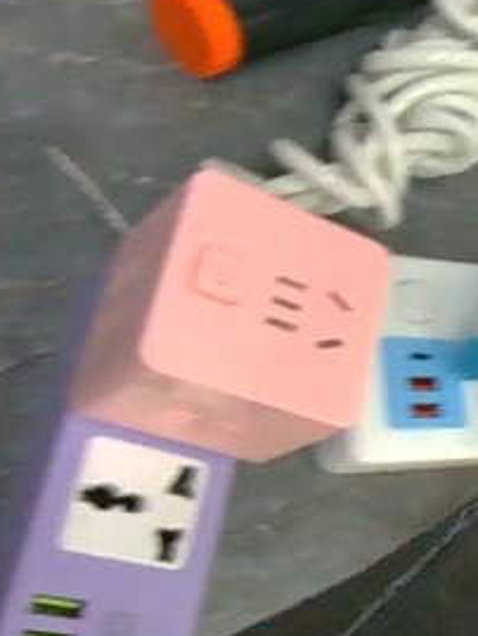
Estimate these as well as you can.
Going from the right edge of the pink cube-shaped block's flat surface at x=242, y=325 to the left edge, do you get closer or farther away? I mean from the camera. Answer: Closer
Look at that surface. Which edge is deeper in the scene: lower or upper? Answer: The upper edge
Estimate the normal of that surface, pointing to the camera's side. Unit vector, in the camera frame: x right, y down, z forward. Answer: [0.41, -0.26, -0.88]
